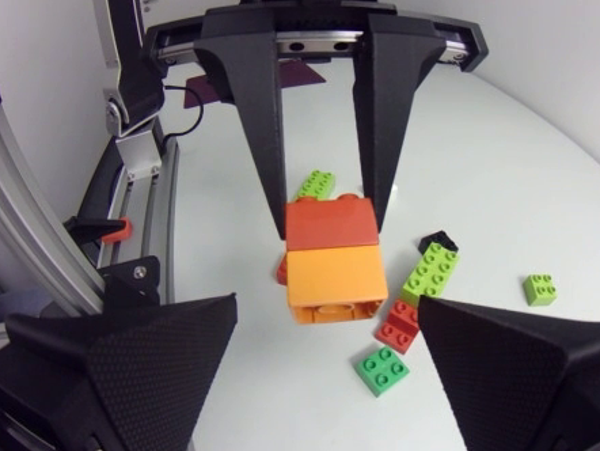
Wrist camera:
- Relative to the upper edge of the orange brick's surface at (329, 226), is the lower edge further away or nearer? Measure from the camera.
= nearer
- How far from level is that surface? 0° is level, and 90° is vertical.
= 14 degrees
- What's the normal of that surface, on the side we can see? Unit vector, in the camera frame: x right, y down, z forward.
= [-0.07, -0.50, -0.86]
